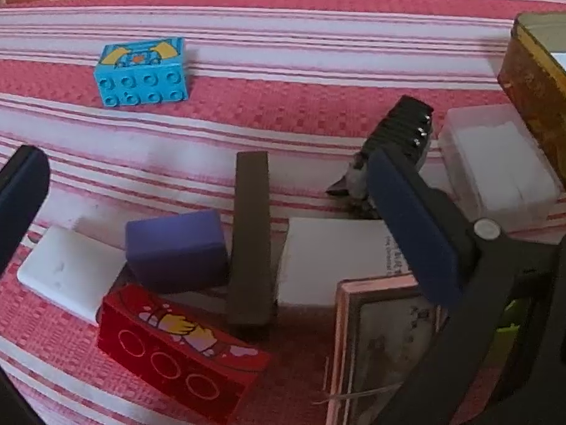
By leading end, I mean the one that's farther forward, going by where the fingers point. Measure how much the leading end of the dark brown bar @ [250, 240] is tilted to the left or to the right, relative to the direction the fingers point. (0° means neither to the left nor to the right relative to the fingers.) right by 5 degrees
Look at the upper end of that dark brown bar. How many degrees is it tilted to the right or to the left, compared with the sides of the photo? 0 degrees
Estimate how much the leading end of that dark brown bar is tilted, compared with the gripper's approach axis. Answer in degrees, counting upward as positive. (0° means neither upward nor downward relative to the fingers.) 14
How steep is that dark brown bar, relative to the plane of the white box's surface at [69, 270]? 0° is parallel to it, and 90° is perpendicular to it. 2 degrees
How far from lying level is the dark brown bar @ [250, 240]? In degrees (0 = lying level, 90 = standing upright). 1 degree
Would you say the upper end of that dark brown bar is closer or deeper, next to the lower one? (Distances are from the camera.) deeper
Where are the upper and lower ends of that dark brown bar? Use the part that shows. [249, 151] and [250, 328]
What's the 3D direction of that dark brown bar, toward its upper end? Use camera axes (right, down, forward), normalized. (-0.08, -0.82, 0.57)
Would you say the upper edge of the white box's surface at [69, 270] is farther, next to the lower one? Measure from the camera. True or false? true
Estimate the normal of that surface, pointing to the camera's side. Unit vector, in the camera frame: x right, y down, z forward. (0.00, -0.54, -0.84)
